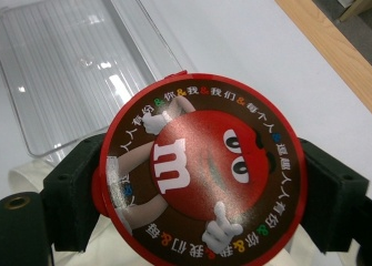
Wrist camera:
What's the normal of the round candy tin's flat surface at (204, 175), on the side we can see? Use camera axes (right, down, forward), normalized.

[0.09, -0.26, -0.96]

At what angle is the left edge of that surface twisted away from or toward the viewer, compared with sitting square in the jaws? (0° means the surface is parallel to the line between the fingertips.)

1° toward

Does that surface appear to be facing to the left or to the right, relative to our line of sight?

Right

